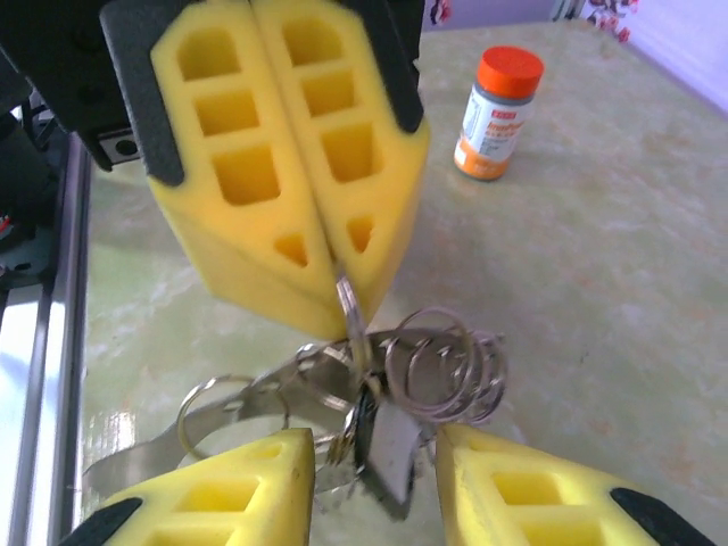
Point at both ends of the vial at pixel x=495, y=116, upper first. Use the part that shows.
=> x=520, y=48 and x=472, y=177
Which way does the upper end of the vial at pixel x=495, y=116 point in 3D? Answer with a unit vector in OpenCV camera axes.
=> [0.10, -0.62, -0.78]
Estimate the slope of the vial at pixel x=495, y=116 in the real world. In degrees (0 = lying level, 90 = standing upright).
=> 88°
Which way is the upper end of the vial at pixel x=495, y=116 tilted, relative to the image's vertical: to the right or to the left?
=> To the right
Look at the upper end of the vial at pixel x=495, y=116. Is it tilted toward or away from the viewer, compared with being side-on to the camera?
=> Toward the viewer
